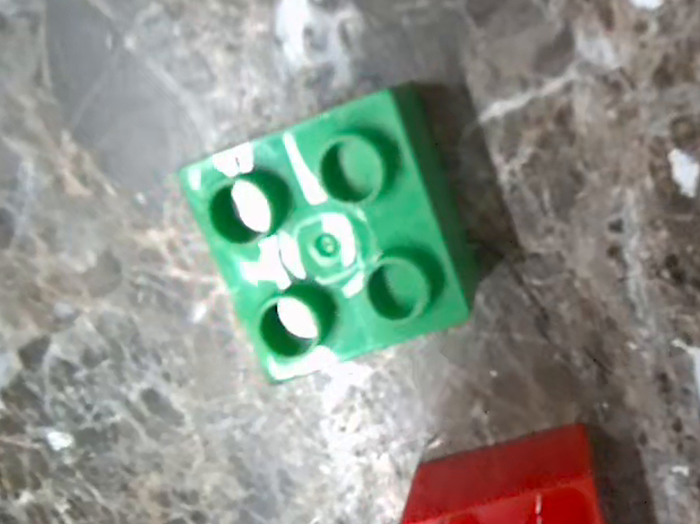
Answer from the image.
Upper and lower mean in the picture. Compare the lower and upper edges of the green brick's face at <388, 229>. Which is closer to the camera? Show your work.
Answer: Normal (right, down, forward): (-0.18, 0.23, -0.96)
Result: Upper
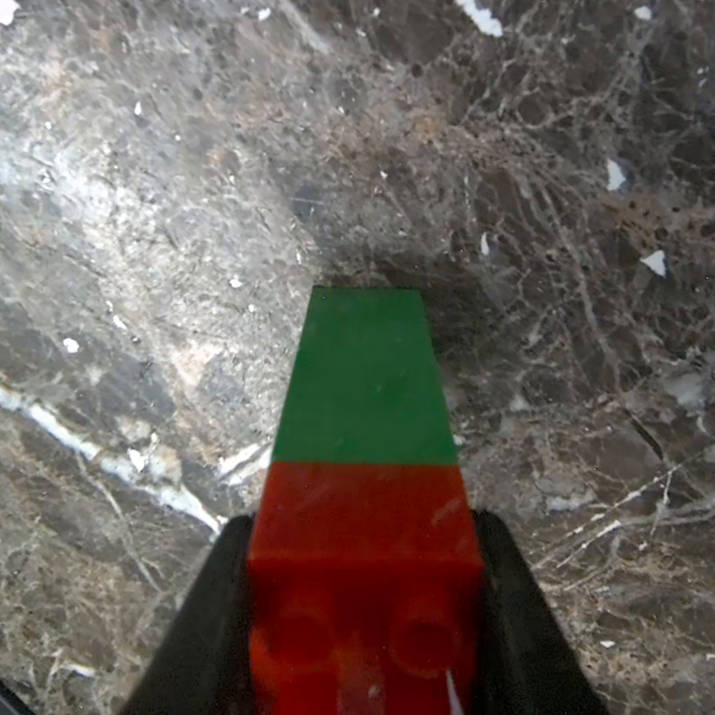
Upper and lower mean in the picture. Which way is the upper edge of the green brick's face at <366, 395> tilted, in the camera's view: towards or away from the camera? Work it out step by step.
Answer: Normal (right, down, forward): (0.02, -0.89, -0.45)
Result: Away
